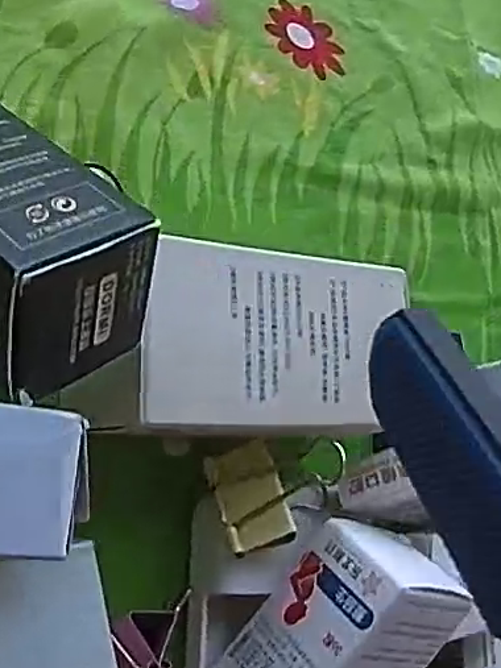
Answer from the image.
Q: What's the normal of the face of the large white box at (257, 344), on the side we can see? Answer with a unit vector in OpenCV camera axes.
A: x=0.58, y=-0.14, z=-0.80
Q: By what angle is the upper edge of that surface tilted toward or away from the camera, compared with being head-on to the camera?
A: 9° away.
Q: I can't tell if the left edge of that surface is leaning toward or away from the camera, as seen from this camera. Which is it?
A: Toward.
